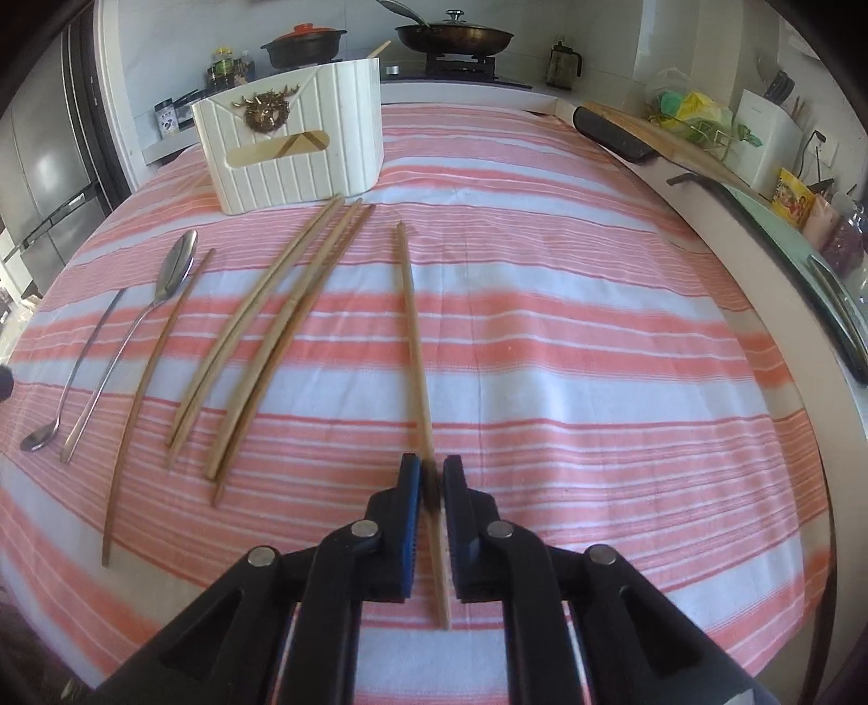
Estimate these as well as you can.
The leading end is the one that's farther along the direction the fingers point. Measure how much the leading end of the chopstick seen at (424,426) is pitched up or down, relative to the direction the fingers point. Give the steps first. Ends: upper (401,221); lower (449,629)
Axis, lower to upper (right, down, forward): (-0.12, -0.78, 0.61)
Fingers: (-0.02, -0.19, 0.98)
Result: up by 41°
